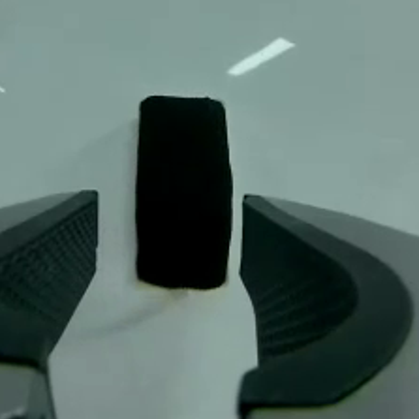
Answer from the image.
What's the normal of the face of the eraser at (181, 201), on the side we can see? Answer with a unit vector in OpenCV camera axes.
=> x=0.11, y=0.17, z=-0.98
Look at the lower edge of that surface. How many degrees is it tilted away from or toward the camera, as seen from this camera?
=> 8 deg away
